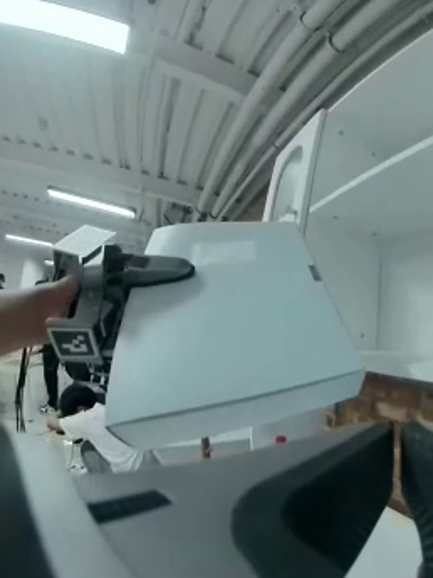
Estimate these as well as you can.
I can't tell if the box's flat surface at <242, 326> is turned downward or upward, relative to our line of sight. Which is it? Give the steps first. Normal (right, down, forward): [-0.12, -0.74, -0.66]
Result: up
